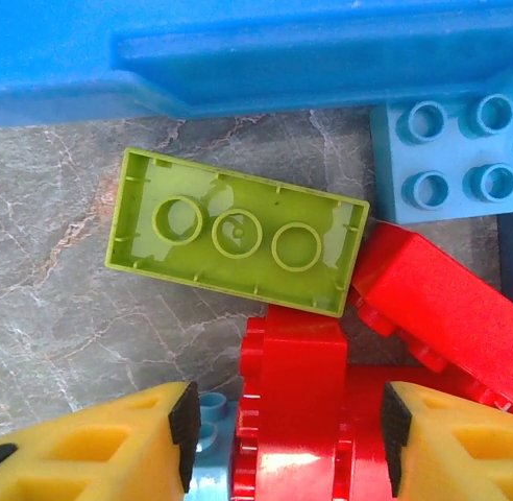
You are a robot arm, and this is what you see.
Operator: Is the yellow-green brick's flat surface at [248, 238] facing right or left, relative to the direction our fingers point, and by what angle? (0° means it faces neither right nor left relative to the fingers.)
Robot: 0°.
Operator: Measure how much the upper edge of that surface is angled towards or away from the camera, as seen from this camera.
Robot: 4° towards the camera.
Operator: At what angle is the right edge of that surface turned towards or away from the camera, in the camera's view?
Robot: 6° towards the camera.
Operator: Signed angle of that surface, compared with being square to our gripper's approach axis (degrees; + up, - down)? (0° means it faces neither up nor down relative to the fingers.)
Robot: 20
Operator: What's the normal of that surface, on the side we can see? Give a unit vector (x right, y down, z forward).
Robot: (-0.08, 0.11, -0.99)
